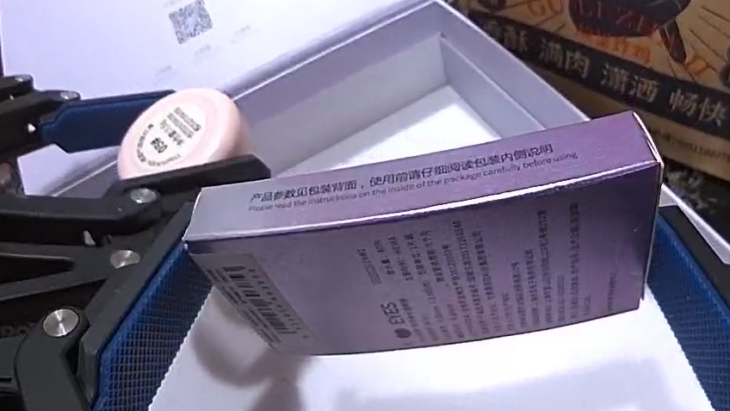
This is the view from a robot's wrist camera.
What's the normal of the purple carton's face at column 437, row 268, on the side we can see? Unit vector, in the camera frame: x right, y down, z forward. x=-0.06, y=0.74, z=-0.67
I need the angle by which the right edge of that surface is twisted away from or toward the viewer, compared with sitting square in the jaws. away from the viewer by 2 deg
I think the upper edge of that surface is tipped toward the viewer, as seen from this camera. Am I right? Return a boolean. true
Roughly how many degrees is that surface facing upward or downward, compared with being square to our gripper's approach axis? downward by 17 deg
